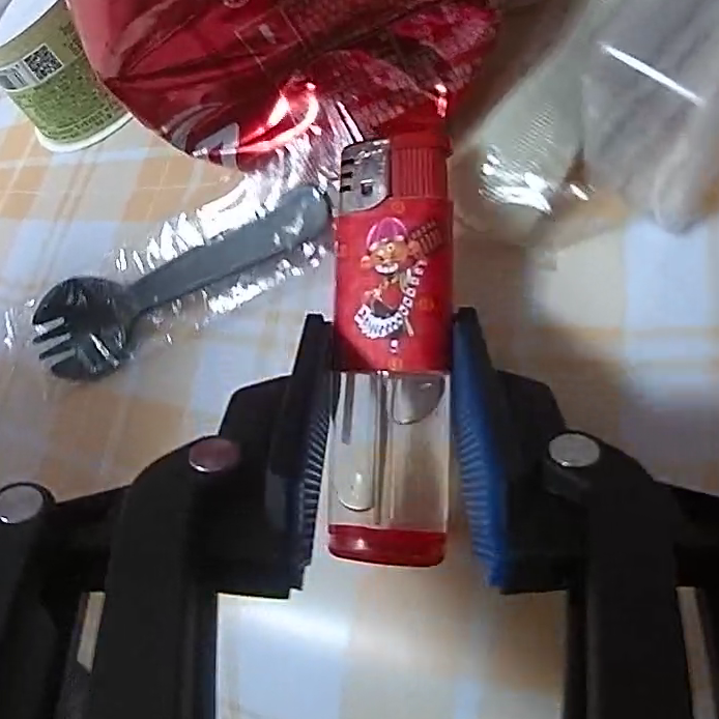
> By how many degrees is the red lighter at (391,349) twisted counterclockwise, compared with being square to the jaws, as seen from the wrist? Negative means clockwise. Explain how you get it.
Ends: upper (396,131); lower (386,564)
Axis, lower to upper (right, down, forward): x=0.03, y=-1.00, z=-0.03
Fingers: x=0.04, y=-0.52, z=0.85
Result: -1
